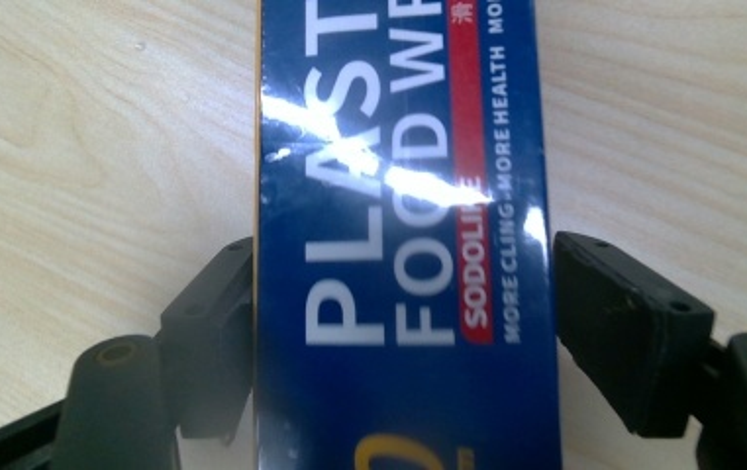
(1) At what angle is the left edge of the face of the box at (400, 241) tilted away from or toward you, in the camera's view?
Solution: 5° away from me
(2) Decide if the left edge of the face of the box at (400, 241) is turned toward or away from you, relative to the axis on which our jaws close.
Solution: away from me
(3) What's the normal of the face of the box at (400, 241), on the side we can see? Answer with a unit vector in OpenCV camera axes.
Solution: x=-0.14, y=-0.13, z=-0.98
